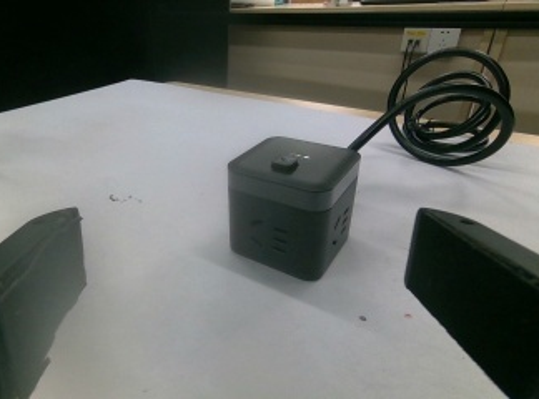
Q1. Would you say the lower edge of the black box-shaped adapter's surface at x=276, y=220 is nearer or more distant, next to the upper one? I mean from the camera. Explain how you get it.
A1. Normal (right, down, forward): (-0.46, 0.43, -0.78)
Result: More distant

